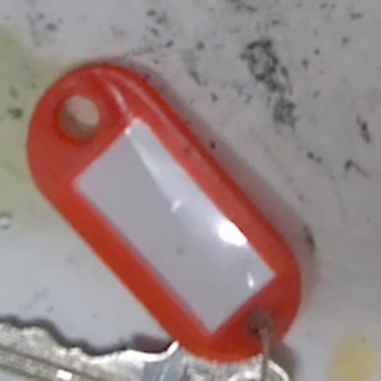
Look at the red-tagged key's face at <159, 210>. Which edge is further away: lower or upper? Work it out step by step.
Normal (right, down, forward): [-0.07, 0.28, -0.96]
Result: The lower edge.

